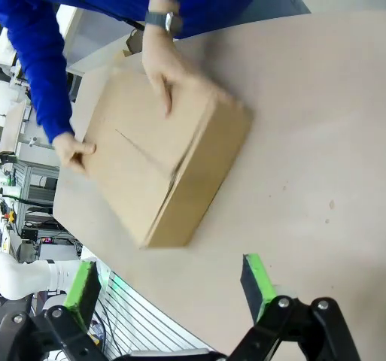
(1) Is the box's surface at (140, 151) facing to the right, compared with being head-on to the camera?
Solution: no
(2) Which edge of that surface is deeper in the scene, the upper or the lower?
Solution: the upper edge
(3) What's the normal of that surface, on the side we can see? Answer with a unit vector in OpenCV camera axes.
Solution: x=-0.66, y=-0.16, z=-0.73
